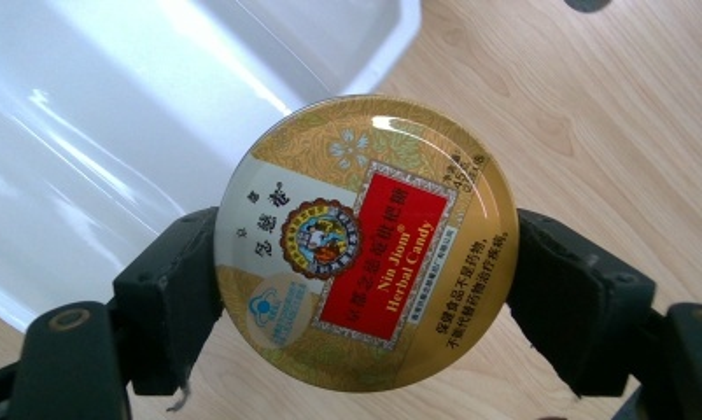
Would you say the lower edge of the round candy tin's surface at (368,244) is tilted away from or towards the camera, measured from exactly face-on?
away
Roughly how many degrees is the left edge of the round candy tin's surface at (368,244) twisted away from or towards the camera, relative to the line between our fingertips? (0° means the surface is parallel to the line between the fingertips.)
towards by 1 degree
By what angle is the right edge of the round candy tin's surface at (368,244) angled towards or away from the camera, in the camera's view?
away by 7 degrees
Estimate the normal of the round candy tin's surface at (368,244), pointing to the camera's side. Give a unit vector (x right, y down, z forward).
[0.07, 0.18, -0.98]
